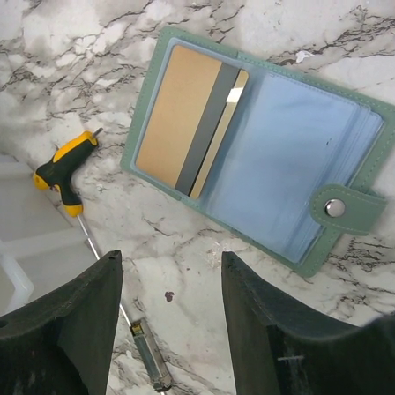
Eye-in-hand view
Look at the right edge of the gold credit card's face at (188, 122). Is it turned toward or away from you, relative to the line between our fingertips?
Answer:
Toward.
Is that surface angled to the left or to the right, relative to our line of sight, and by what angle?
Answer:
28 deg left.
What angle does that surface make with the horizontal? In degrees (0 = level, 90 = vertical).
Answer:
3 deg.
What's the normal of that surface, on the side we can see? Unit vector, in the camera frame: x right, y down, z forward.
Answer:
[-0.44, 0.14, -0.89]
